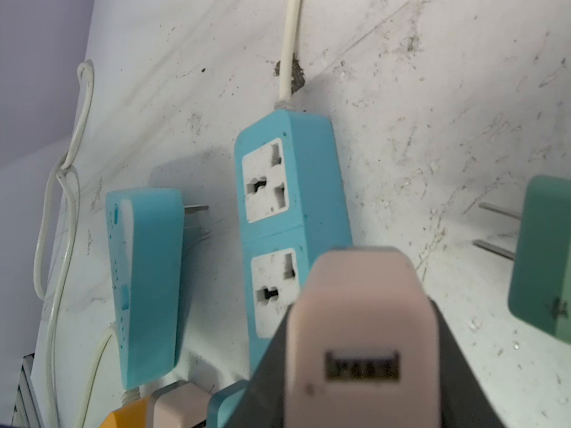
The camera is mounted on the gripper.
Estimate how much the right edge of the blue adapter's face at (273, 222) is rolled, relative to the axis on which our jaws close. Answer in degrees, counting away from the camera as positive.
-39
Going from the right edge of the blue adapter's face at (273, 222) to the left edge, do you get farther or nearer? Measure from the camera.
Farther.
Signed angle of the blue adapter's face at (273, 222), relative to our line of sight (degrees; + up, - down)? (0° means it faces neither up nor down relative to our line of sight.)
-5
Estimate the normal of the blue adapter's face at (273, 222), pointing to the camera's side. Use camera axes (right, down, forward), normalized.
(-0.76, 0.04, -0.64)
